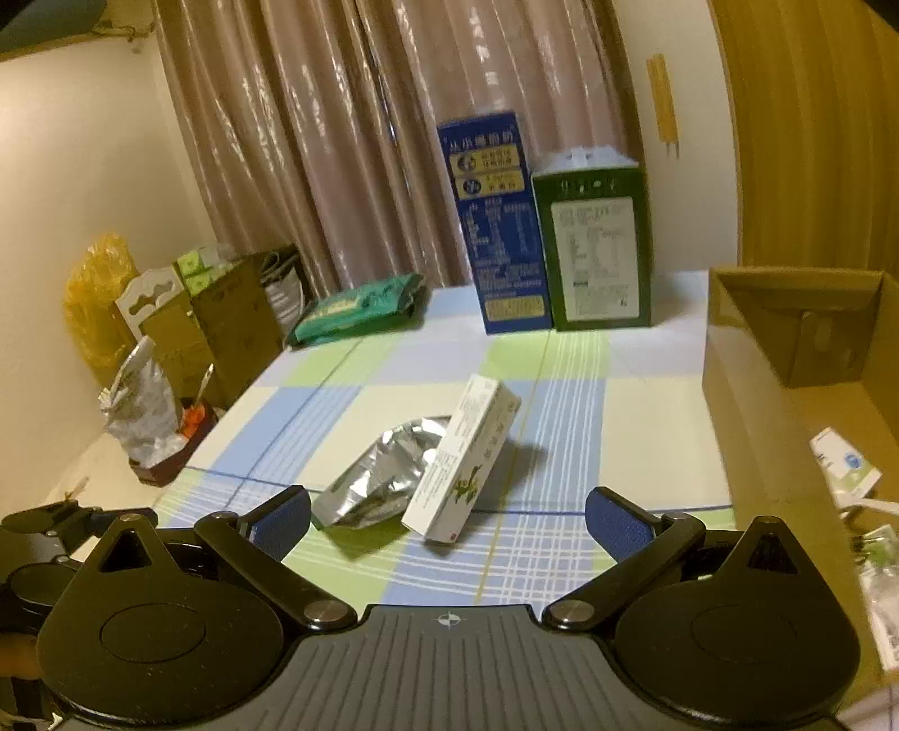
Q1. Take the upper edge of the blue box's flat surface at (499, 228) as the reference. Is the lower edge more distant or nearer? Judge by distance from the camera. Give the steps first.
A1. Normal (right, down, forward): x=-0.22, y=0.55, z=-0.80
Result: more distant

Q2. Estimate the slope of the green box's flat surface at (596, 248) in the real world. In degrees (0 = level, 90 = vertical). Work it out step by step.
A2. Normal (right, down, forward): x=-0.25, y=0.56, z=-0.79
Up: x=-0.23, y=-0.83, z=-0.52
Result: 90°

